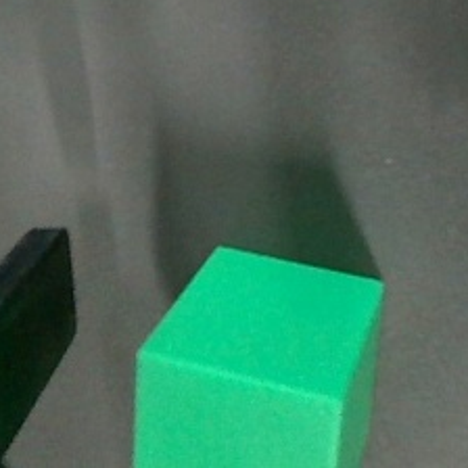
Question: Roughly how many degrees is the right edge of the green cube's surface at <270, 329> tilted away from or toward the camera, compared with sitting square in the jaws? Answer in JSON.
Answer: {"direction": "away", "degrees": 7}

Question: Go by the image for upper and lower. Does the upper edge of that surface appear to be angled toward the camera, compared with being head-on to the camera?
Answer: Nope.

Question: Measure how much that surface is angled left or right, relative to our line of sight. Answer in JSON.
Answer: {"direction": "right", "degrees": 5}

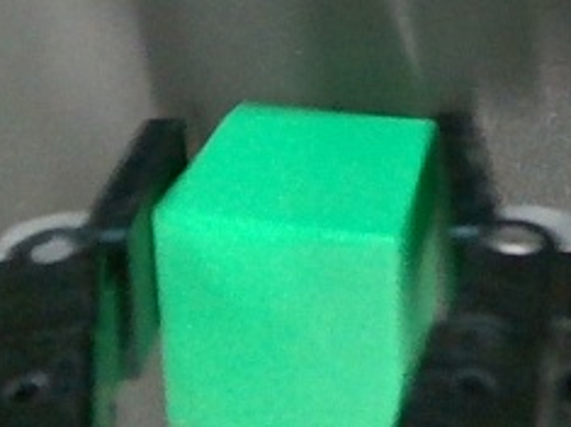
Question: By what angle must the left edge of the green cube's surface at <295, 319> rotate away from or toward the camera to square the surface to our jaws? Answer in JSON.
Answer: {"turn": "toward", "degrees": 10}

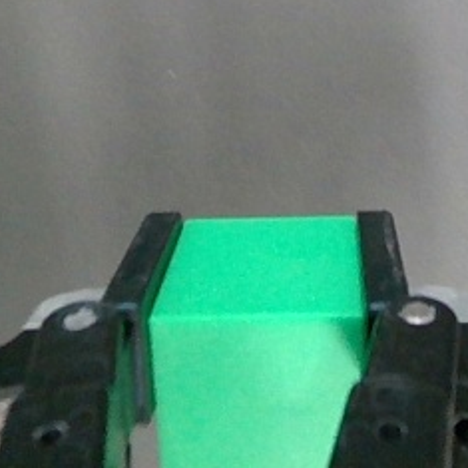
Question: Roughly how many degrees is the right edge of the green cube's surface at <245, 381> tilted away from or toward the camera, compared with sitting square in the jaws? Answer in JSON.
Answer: {"direction": "toward", "degrees": 1}

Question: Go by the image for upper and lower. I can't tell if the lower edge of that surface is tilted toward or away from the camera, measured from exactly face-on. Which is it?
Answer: Away.

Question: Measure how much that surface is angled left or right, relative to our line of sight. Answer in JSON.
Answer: {"direction": "left", "degrees": 7}

